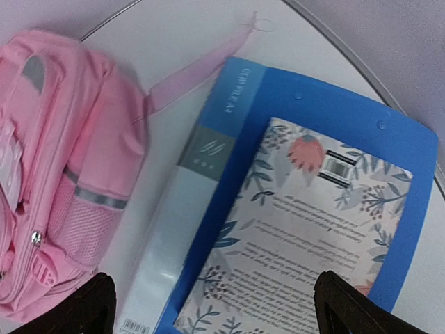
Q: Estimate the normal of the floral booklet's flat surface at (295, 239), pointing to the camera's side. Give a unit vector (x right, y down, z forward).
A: x=-0.21, y=-0.23, z=-0.95
